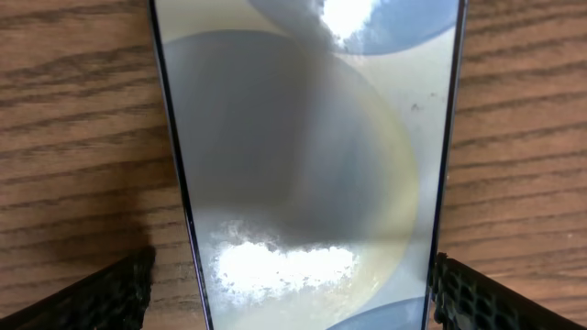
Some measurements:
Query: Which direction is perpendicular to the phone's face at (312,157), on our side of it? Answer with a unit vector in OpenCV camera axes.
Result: (0.04, 0.34, -0.94)
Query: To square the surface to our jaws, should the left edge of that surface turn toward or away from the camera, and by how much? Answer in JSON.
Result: {"turn": "away", "degrees": 3}
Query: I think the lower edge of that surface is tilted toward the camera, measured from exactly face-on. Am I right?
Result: no
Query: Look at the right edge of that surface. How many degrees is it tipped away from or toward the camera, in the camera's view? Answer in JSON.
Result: {"direction": "away", "degrees": 6}
